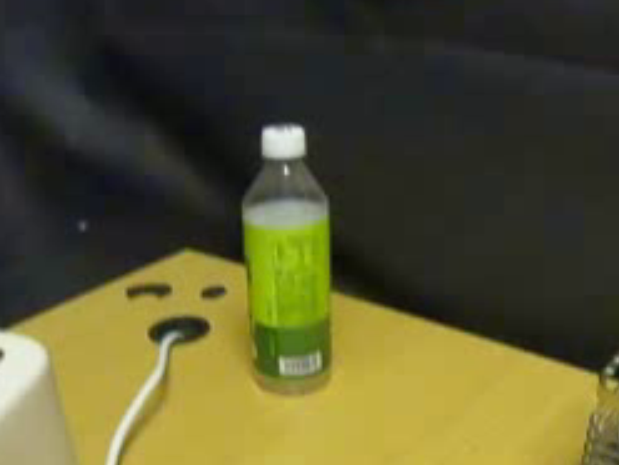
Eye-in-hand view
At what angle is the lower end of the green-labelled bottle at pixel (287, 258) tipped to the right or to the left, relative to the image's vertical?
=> 1 degree right
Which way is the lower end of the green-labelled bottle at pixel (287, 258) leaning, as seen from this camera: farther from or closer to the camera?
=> farther
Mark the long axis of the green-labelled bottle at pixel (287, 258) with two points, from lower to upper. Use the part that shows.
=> (290, 392) and (286, 125)
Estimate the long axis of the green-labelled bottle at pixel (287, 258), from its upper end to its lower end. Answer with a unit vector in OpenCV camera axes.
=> x=0.01, y=0.98, z=0.19
